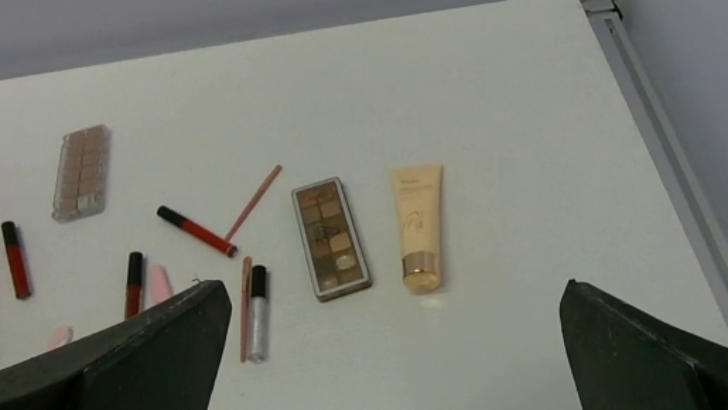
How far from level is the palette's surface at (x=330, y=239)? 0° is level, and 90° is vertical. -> 1°
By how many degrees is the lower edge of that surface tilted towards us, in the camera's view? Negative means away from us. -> 32
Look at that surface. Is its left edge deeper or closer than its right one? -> deeper
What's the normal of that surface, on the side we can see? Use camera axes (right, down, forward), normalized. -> (-0.17, -0.56, -0.81)
